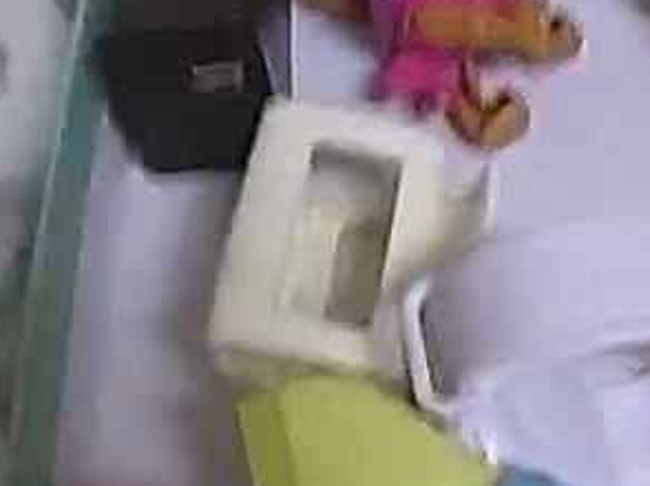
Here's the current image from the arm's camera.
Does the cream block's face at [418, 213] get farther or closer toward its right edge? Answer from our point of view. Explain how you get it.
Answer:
Normal (right, down, forward): x=0.09, y=-0.53, z=-0.84
Result: Farther.
